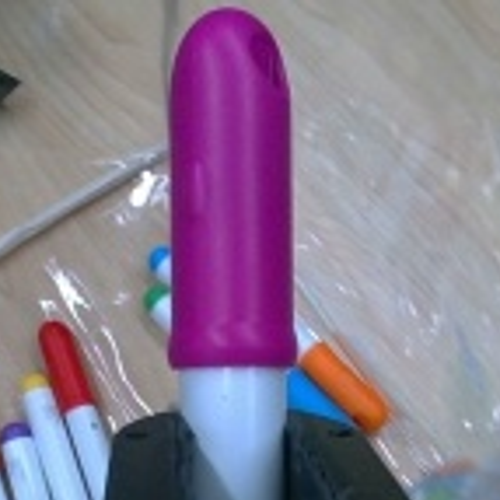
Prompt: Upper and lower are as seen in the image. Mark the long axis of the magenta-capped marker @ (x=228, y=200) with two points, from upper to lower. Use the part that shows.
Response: (x=224, y=11) and (x=232, y=368)

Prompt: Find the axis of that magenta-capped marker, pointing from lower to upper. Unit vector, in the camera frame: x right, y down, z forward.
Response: [-0.03, -0.97, 0.25]

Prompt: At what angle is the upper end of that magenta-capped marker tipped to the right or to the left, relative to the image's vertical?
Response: 1 degree to the left.

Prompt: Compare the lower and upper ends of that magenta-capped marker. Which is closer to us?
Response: The lower end.

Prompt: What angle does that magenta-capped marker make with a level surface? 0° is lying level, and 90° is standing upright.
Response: 15 degrees.

